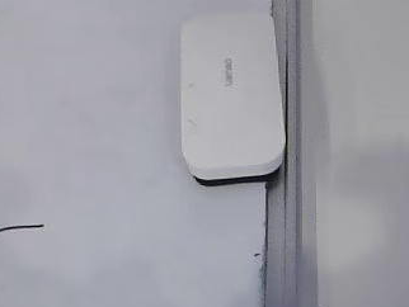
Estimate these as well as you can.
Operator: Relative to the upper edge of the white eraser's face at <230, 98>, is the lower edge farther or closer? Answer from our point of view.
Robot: closer
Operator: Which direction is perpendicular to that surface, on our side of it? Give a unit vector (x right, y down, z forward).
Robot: [-0.11, -0.64, -0.76]
